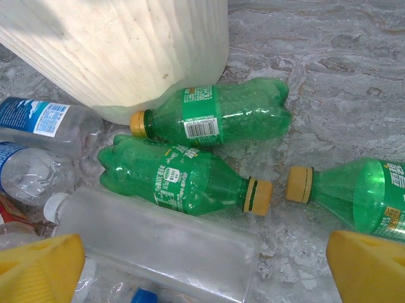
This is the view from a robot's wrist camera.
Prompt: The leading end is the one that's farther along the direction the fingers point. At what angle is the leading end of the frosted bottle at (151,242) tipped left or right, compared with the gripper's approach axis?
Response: 68 degrees left

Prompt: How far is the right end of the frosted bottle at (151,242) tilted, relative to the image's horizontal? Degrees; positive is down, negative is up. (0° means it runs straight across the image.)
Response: 23

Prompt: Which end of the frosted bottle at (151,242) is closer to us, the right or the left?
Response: the right end

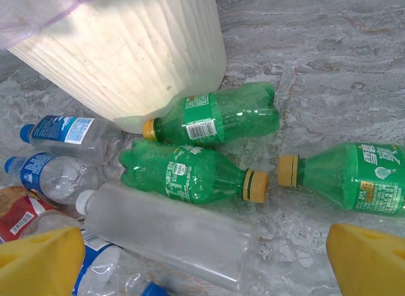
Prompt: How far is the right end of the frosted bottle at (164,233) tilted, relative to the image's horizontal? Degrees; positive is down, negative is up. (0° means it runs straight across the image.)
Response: 20

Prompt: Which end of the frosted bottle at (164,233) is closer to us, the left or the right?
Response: the right end

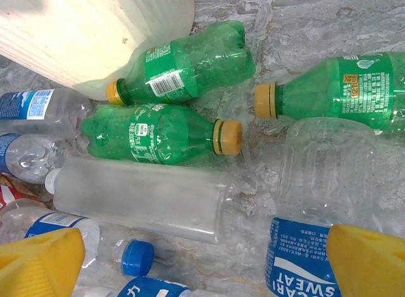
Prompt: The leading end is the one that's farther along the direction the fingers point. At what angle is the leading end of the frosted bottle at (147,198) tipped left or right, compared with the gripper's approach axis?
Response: 70 degrees left

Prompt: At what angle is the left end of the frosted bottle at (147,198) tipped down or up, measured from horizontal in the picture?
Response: 9 degrees up

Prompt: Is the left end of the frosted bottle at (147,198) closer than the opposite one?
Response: no

